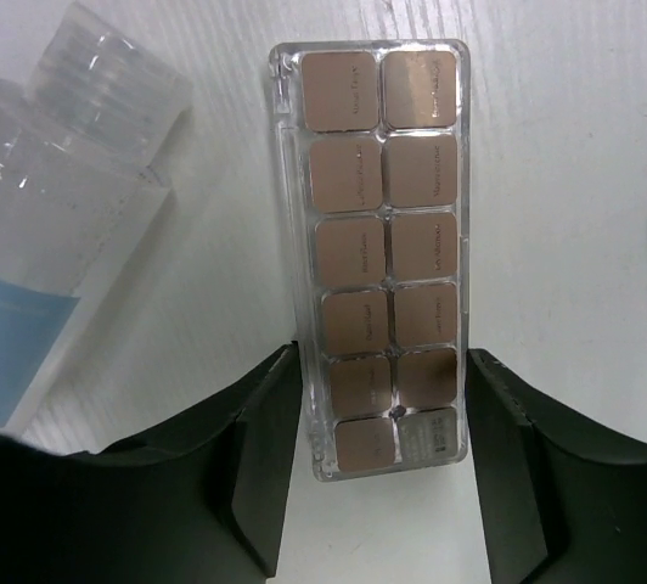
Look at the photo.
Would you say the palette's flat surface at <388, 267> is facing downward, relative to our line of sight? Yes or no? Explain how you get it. Normal (right, down, forward): (0.13, 0.28, -0.95)
Result: yes
